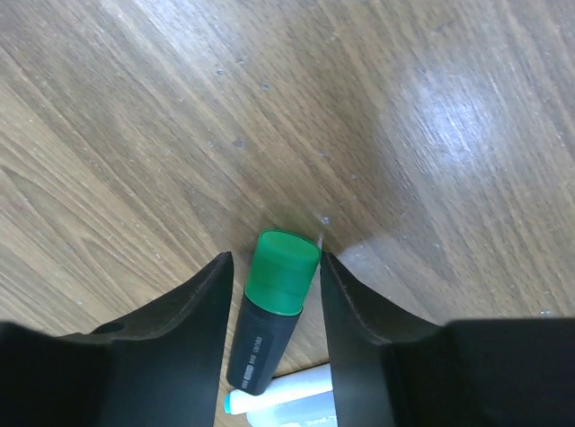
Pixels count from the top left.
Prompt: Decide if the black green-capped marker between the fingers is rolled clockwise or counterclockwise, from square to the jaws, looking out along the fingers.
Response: CW

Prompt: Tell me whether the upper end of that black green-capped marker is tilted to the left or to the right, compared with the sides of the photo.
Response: right

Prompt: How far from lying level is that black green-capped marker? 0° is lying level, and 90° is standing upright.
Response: 6°

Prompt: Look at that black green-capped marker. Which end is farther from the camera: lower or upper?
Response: lower

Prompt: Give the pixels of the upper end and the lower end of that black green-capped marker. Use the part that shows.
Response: column 294, row 234 and column 243, row 391

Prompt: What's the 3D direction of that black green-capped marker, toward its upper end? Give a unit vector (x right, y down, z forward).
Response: (0.26, -0.86, -0.44)

